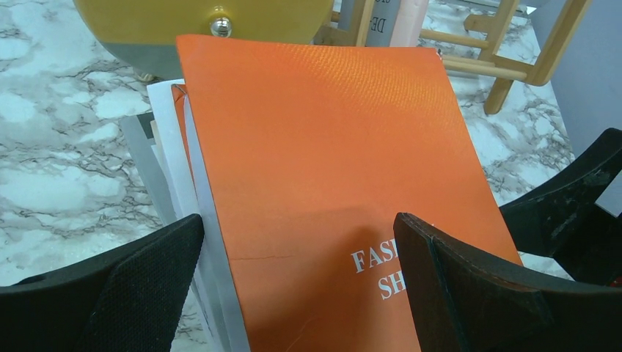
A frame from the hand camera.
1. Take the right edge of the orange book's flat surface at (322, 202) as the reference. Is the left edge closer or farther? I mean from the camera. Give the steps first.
Normal (right, down, forward): x=0.39, y=-0.29, z=-0.87
Result: closer
